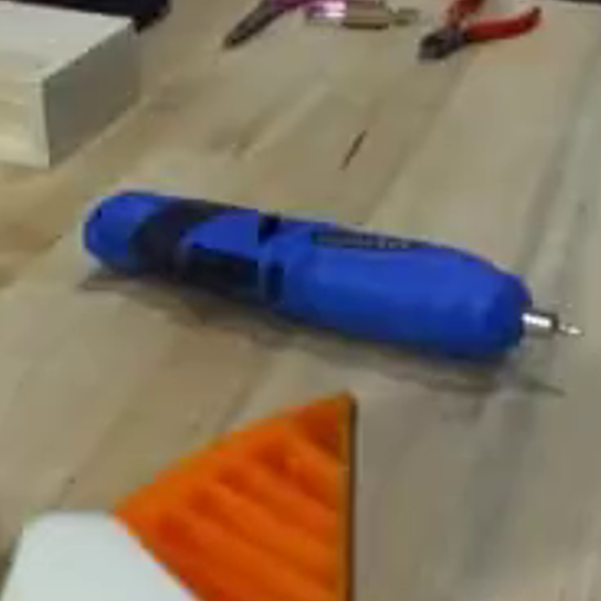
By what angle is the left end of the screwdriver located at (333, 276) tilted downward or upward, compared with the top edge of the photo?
Upward by 14°.
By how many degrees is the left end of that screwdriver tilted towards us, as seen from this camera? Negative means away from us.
-23
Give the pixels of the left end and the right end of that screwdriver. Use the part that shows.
(88, 213) and (577, 338)
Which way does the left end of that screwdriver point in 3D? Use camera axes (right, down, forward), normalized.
x=-0.89, y=-0.24, z=0.39
